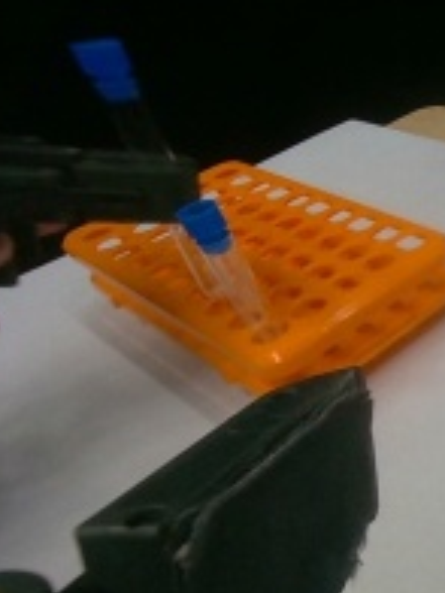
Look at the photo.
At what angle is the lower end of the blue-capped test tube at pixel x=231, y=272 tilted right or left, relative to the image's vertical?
27 degrees right.
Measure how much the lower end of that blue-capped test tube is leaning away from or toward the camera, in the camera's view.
36 degrees away.
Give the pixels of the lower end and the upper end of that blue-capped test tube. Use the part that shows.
x=266, y=338 and x=194, y=201
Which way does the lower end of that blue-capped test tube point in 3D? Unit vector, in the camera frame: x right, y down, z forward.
(0.33, 0.72, 0.60)
